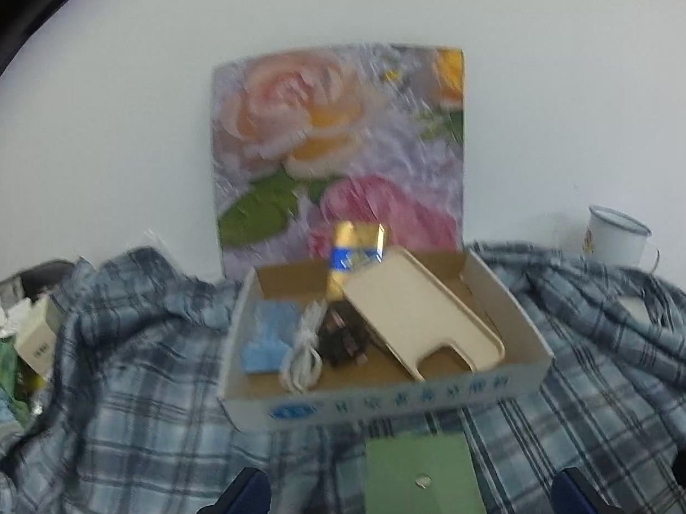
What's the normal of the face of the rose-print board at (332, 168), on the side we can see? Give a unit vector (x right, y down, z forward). [0.01, 0.17, -0.98]
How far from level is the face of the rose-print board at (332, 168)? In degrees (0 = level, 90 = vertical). 75°
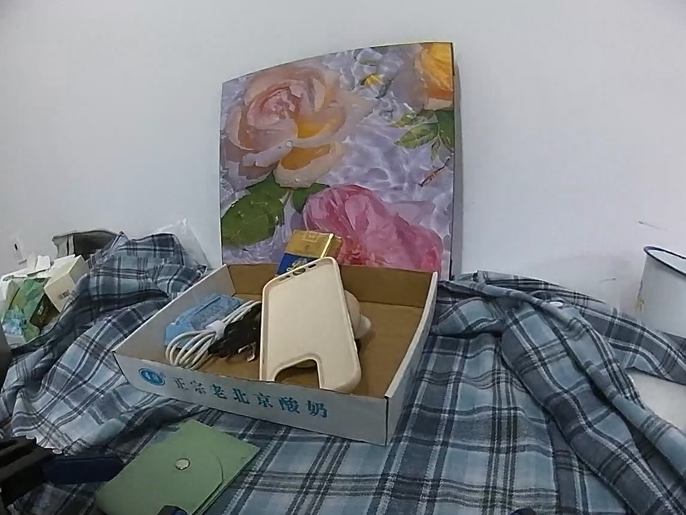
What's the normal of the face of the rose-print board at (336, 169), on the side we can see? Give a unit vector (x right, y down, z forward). [-0.40, 0.07, -0.91]
